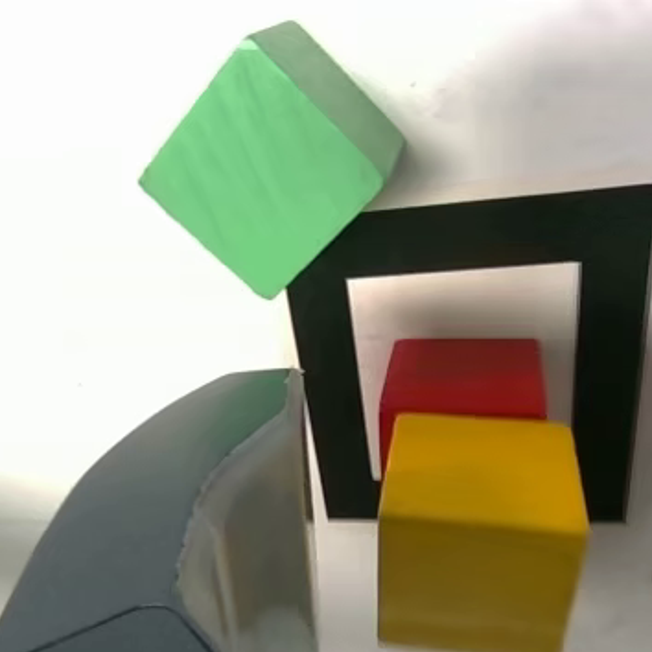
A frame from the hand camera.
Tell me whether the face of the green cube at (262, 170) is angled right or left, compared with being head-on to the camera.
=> left
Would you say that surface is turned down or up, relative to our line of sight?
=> down
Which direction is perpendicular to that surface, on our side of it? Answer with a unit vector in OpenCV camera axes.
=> x=-0.17, y=0.43, z=-0.89
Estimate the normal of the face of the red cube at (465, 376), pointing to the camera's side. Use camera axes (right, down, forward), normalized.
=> x=-0.06, y=-0.92, z=-0.40
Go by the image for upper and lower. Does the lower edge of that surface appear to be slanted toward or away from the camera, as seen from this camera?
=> toward
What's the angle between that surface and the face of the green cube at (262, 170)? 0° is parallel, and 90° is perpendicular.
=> 88°
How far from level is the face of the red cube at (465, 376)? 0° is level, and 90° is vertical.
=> 88°
